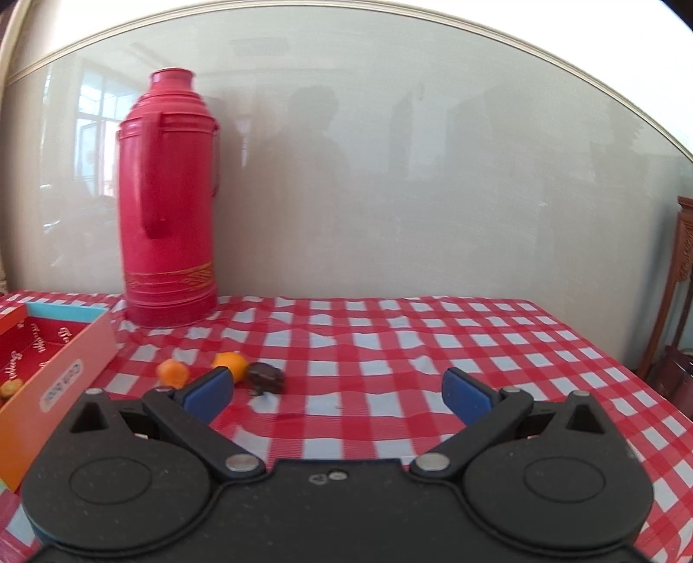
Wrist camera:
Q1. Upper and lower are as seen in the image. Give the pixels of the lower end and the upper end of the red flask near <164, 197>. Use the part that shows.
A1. <173, 326> and <173, 68>

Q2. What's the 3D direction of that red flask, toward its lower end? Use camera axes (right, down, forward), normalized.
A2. [-0.09, 0.94, 0.32]

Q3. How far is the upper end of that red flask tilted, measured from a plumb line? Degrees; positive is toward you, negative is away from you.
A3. 2

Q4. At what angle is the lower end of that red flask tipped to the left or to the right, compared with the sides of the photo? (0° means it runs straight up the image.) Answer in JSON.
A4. {"direction": "none", "degrees": 0}

